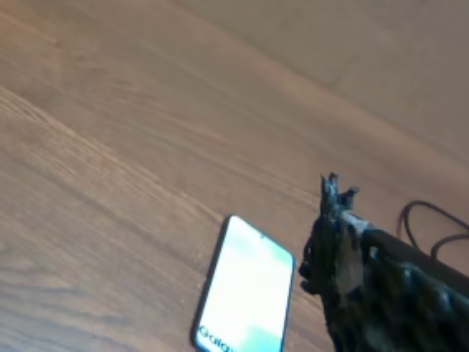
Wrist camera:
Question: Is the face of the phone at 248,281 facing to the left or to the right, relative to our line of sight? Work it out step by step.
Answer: Normal (right, down, forward): [0.54, -0.57, -0.61]
Result: to the right

